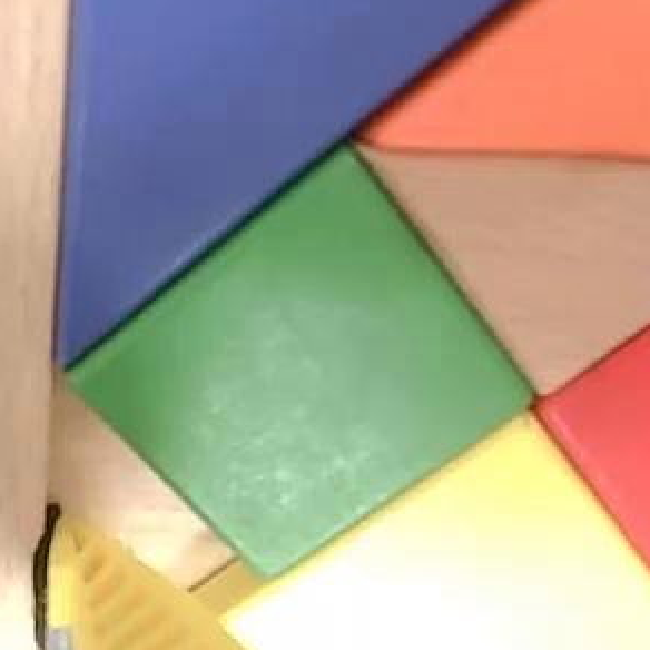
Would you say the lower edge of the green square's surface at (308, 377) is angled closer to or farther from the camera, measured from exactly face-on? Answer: Farther.
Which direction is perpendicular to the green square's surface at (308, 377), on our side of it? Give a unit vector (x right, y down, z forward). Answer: [0.26, 0.39, -0.89]
